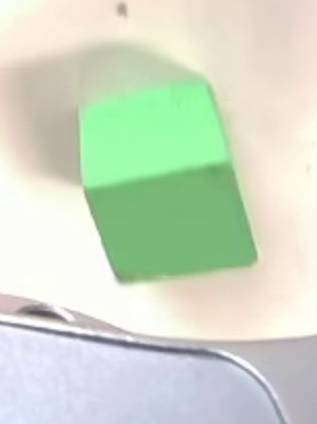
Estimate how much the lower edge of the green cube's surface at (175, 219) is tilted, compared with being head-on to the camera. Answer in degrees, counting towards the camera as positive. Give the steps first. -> Normal (right, down, forward): (0.09, 0.60, -0.79)
Result: -38
